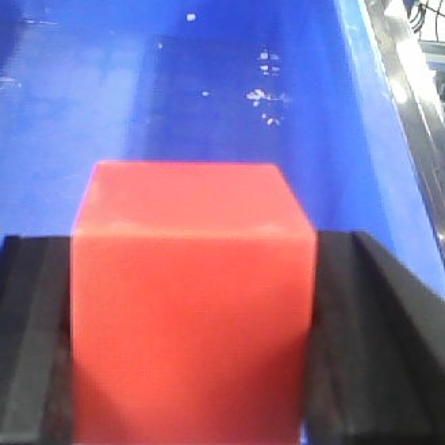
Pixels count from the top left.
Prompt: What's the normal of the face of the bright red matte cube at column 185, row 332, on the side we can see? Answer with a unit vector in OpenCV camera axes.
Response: x=0.11, y=0.45, z=-0.89

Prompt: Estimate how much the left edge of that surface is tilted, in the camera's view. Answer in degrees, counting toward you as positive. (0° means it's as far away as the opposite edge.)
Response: 4

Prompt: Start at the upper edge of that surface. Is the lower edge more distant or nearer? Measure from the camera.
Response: more distant

